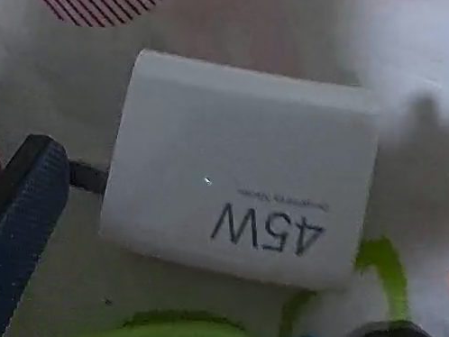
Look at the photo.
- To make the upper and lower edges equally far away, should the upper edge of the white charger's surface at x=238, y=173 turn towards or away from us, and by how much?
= 0°
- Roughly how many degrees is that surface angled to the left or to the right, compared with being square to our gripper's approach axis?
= 3° left
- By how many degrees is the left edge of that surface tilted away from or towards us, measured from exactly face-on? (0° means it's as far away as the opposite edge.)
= 5° away
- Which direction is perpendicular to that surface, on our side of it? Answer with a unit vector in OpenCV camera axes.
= x=-0.11, y=0.00, z=-0.99
